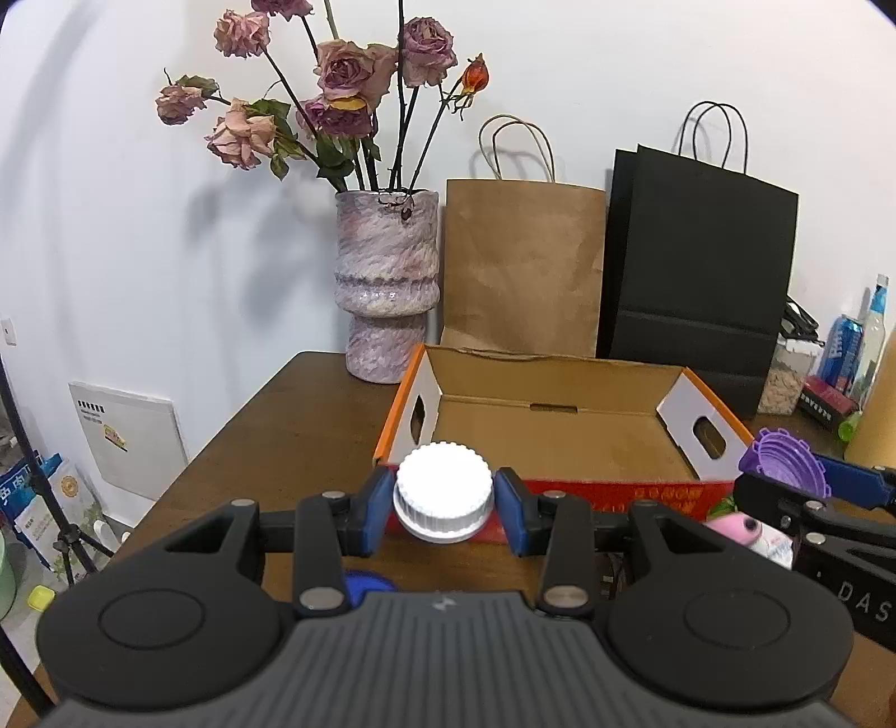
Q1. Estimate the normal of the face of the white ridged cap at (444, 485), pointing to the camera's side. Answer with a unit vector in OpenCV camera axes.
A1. [-0.02, -0.81, -0.59]

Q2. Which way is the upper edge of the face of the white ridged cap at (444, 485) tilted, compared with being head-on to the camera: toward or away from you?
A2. away from me

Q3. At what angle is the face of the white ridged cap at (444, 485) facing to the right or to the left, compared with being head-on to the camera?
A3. 2 degrees to the left

